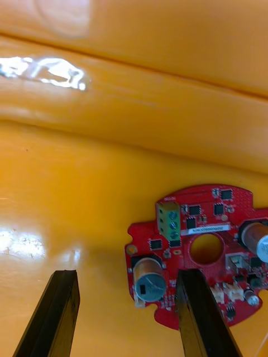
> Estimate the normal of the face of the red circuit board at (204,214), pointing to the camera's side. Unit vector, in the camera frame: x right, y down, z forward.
[0.06, 0.17, -0.98]
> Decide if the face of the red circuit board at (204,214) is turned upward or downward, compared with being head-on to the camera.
downward
